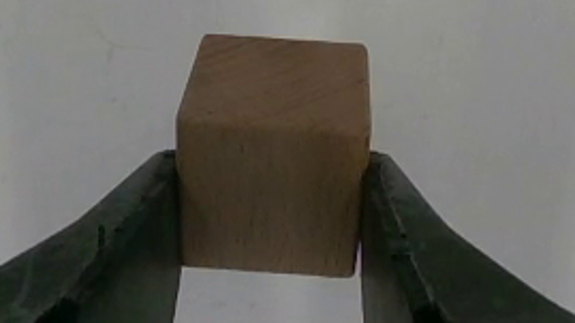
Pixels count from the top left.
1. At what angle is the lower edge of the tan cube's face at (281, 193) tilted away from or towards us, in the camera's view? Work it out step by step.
Normal (right, down, forward): [-0.01, 0.53, -0.85]
Result: away by 34 degrees
